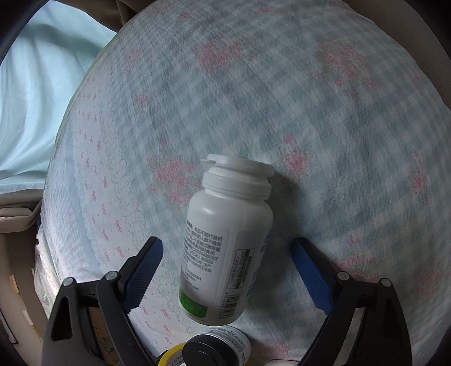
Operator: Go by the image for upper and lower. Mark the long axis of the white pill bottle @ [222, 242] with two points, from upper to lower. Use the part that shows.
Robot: [238, 157] and [205, 324]
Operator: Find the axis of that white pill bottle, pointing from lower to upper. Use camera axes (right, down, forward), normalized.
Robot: [0.18, -0.98, -0.02]
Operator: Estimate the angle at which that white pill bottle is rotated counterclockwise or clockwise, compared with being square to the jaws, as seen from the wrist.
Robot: Clockwise by 10 degrees
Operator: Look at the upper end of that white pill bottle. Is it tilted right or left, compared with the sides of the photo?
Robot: Right
